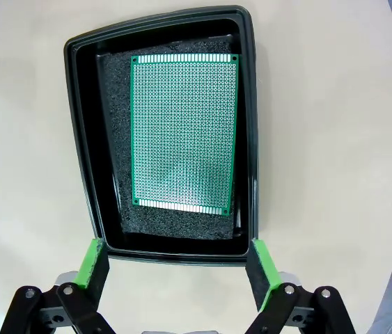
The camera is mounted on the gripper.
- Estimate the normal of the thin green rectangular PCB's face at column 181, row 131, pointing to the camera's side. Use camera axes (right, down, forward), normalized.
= (-0.15, 0.25, -0.96)
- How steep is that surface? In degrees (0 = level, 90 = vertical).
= 1 degree
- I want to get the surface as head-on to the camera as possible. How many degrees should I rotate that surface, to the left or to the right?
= turn it right by 12 degrees
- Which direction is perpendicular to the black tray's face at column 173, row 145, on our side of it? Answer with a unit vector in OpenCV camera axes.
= (-0.16, 0.25, -0.96)
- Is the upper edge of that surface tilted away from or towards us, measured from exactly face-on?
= towards
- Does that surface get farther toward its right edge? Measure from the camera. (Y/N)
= N
